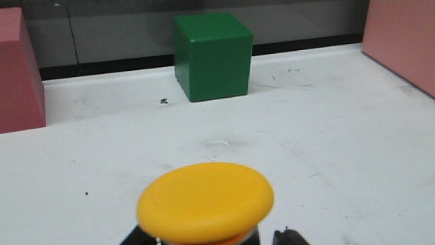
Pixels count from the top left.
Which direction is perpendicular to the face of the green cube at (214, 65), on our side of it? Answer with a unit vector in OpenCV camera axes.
[0.30, 0.53, -0.79]
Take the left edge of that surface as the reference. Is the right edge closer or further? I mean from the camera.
further
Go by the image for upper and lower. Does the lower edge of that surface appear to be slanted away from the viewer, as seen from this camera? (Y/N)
Y
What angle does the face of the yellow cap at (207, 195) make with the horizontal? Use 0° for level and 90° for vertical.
9 degrees
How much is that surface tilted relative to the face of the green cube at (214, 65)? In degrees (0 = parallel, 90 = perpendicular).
81 degrees
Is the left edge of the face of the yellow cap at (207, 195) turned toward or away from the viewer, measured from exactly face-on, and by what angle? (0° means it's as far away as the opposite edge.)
away by 4 degrees
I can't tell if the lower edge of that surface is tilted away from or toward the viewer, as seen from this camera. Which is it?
toward
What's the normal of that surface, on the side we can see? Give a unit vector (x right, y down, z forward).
[-0.03, -0.91, -0.42]
